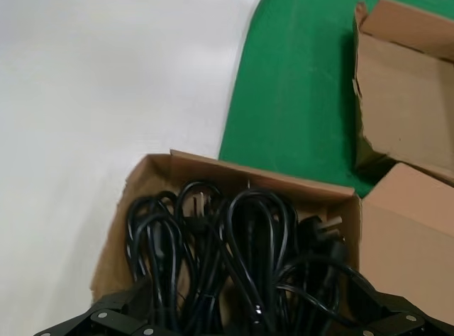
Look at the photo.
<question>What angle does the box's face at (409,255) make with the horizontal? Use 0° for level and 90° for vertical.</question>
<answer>14°.</answer>
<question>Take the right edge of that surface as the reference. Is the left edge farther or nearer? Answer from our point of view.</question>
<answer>Nearer.</answer>
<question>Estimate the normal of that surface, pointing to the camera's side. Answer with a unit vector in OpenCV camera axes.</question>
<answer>x=0.39, y=-0.25, z=-0.89</answer>
